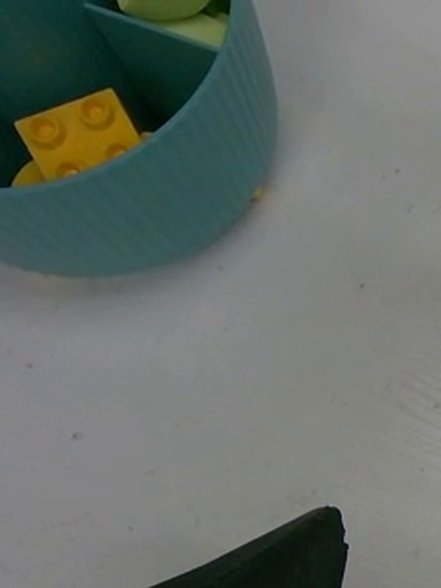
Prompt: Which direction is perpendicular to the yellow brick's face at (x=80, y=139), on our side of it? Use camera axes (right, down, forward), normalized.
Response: x=-0.28, y=-0.32, z=-0.90

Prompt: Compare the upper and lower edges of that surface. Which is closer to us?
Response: lower

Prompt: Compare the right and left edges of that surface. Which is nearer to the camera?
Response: right

